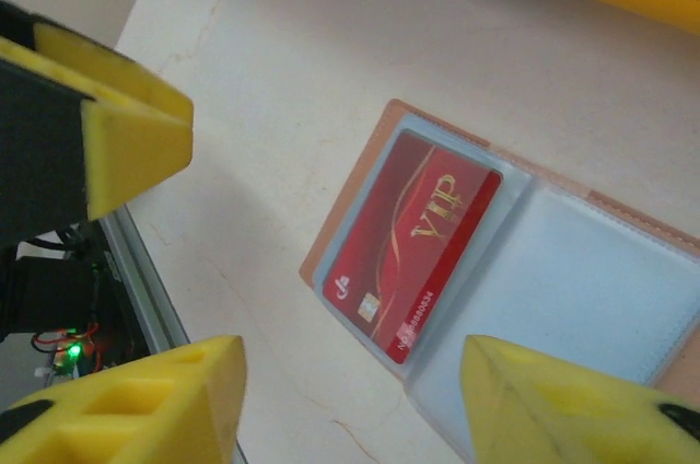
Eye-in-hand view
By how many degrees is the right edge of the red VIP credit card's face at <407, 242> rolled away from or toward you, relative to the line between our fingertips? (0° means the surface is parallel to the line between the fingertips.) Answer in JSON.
{"direction": "toward", "degrees": 40}

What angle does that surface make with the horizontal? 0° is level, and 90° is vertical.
1 degree

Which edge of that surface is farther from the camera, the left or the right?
the left edge

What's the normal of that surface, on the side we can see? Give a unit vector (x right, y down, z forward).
[-0.64, -0.14, -0.76]

